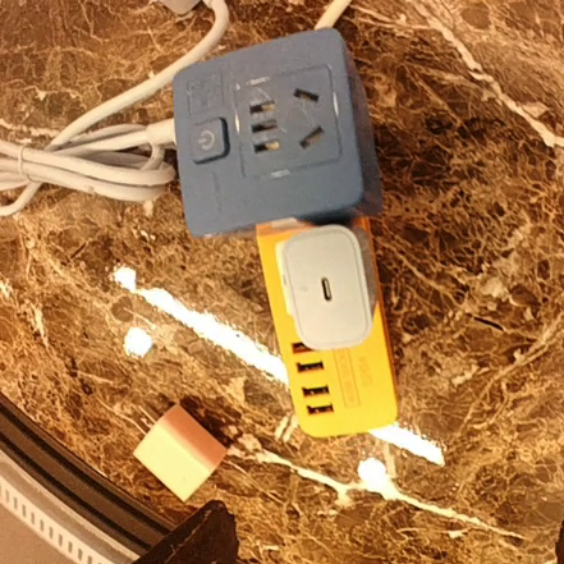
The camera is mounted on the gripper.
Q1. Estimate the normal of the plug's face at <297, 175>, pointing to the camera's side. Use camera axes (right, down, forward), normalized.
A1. x=-0.30, y=0.12, z=-0.95

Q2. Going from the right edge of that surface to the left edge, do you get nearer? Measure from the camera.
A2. Nope.

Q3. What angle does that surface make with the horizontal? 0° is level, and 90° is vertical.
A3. 3°.

